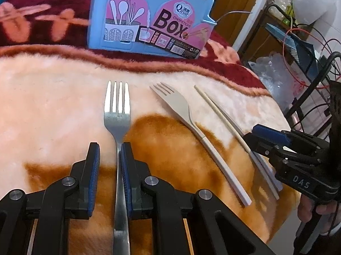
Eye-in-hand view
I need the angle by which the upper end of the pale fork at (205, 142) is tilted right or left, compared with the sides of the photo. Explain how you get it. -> Ends: upper (156, 81); lower (247, 206)
Result: left by 36°
